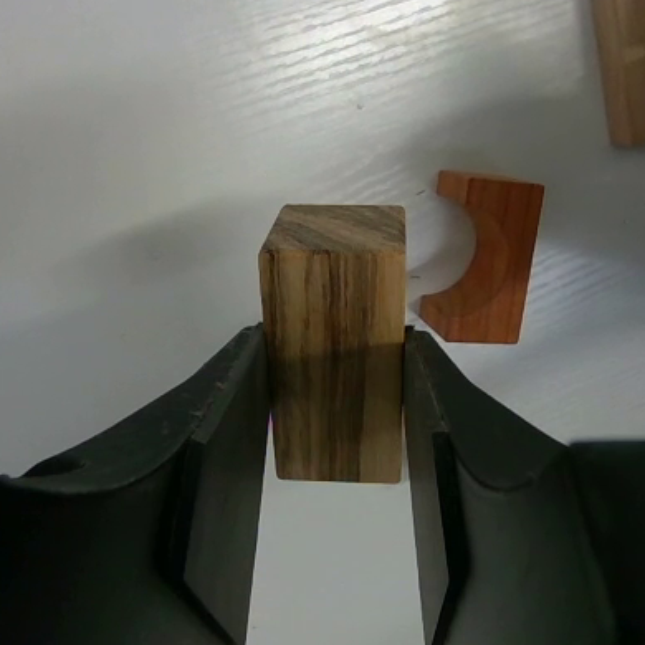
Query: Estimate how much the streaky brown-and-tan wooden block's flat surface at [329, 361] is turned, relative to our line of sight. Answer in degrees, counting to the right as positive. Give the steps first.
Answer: Normal (right, down, forward): [-0.11, 0.48, -0.87]
Result: -6
